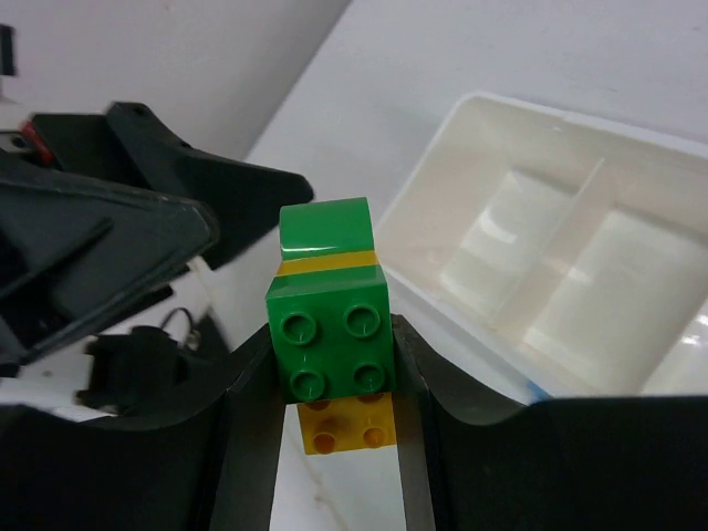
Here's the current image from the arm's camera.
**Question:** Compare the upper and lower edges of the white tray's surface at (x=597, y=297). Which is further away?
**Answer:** Upper

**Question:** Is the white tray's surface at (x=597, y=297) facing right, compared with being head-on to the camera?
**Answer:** No

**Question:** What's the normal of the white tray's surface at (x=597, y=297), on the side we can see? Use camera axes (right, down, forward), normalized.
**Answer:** x=-0.61, y=-0.29, z=-0.74

